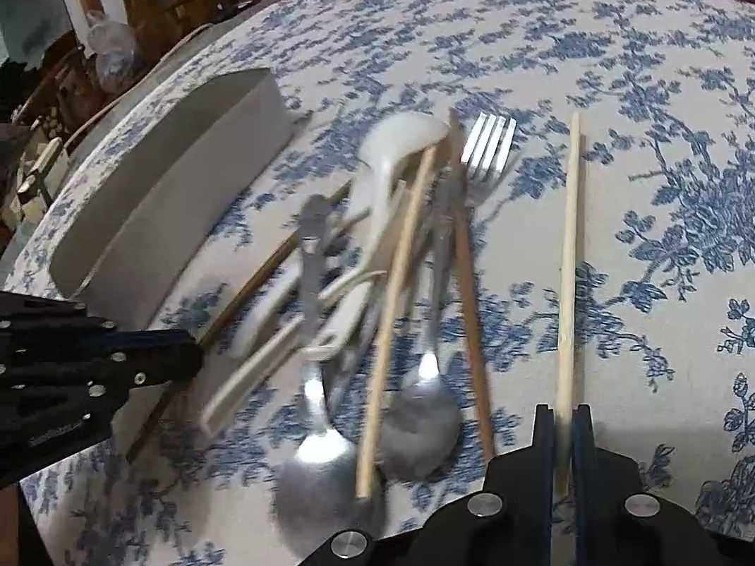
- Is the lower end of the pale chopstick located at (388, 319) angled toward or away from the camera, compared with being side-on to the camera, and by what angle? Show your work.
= Ends: lower (363, 500); upper (433, 142)
Axis, upper to lower (right, down, forward): x=-0.20, y=0.81, z=-0.55
Result: Toward the camera by 35 degrees
